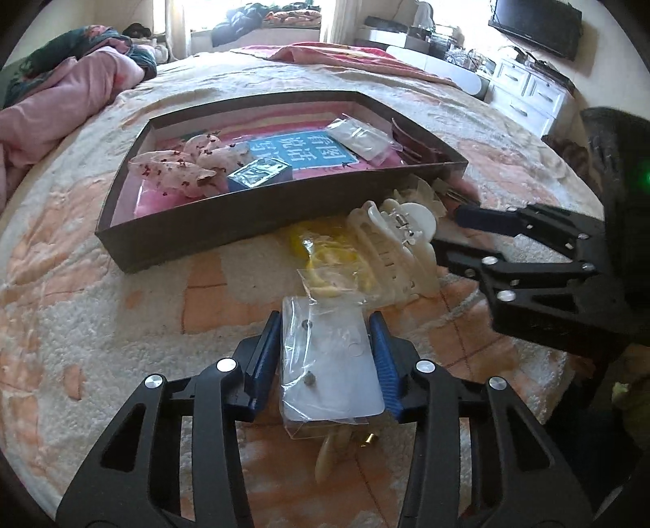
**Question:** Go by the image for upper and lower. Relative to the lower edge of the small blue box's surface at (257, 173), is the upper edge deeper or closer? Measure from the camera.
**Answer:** deeper

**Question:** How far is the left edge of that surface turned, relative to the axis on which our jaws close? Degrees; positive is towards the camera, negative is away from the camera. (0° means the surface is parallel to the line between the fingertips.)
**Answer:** 6

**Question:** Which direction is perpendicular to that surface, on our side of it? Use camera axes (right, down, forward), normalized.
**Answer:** [0.11, -0.61, -0.79]

